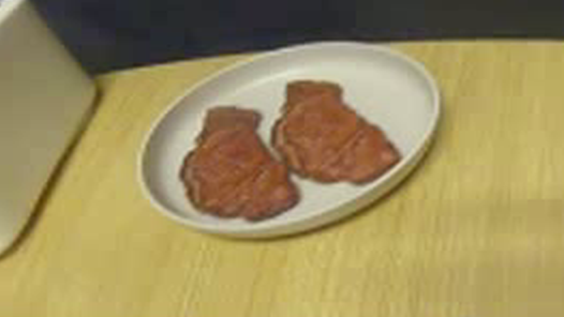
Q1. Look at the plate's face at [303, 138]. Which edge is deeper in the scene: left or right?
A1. left

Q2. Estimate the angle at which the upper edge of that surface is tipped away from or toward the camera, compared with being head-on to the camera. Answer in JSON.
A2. {"direction": "away", "degrees": 42}

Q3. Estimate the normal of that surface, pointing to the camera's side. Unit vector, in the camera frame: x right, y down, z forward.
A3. [-0.30, -0.61, -0.73]

